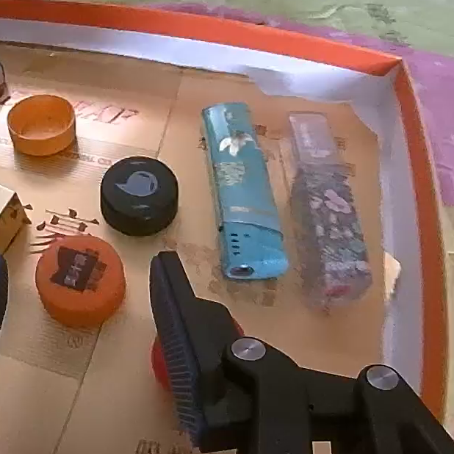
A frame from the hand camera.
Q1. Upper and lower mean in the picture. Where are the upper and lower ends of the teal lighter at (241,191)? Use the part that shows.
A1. (223,102) and (256,281)

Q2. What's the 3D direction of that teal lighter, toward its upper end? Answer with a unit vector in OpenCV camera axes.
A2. [-0.13, -0.83, 0.54]

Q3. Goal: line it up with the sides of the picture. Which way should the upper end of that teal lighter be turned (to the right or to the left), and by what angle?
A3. Turn it 11° right

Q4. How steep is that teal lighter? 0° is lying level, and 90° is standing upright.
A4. 2°

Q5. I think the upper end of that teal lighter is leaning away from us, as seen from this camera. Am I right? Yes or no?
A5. Yes

